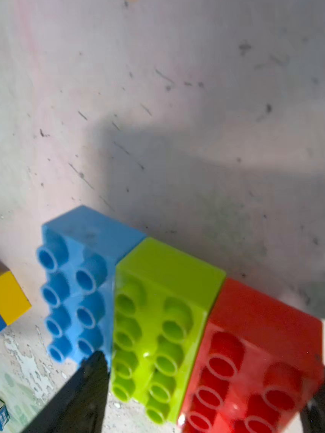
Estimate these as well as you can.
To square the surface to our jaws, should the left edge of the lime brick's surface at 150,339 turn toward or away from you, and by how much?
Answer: Turn it 21° toward me
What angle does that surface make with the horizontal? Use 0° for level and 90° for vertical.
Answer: 6°
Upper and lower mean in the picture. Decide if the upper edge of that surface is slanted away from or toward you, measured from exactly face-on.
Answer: Toward me
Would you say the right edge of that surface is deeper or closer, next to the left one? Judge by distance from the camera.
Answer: Closer
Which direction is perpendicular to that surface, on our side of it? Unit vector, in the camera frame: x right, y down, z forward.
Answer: x=-0.47, y=0.33, z=-0.82
